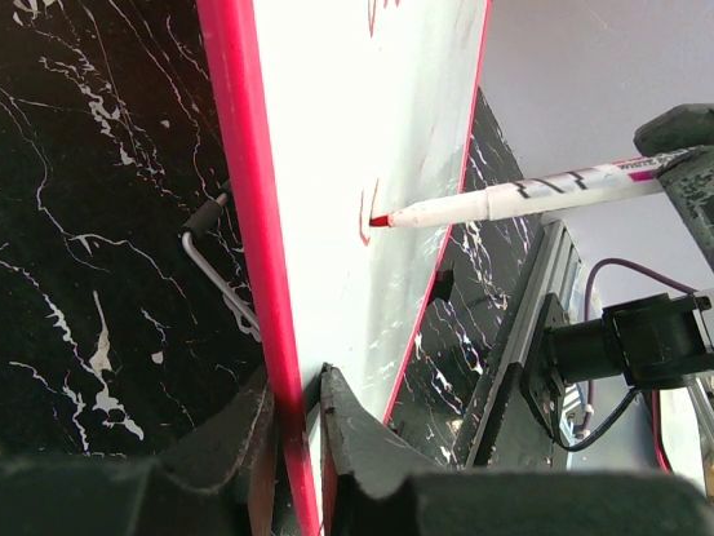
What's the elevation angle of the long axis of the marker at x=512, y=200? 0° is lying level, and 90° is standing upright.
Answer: 67 degrees
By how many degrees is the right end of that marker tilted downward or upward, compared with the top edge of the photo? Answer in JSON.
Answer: {"direction": "up", "degrees": 10}
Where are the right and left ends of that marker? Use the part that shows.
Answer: x=688, y=169 and x=371, y=224
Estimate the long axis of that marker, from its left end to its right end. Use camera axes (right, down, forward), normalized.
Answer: (0.95, -0.13, -0.28)
